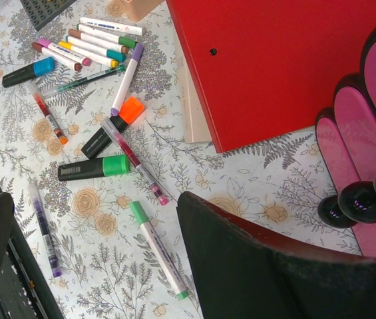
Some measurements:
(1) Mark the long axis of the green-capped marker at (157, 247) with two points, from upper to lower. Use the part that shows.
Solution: (132, 201) and (185, 297)
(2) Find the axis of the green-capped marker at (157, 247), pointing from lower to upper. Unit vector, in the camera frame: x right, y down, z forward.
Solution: [-0.53, -0.80, 0.28]
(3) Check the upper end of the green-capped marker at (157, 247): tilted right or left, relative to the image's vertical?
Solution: left
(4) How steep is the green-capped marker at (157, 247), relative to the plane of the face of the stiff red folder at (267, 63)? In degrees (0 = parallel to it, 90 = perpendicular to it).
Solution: 21 deg
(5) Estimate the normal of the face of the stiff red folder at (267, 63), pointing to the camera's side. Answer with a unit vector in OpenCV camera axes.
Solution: [0.11, 0.02, -0.99]
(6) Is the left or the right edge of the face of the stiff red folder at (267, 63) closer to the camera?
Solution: the left edge
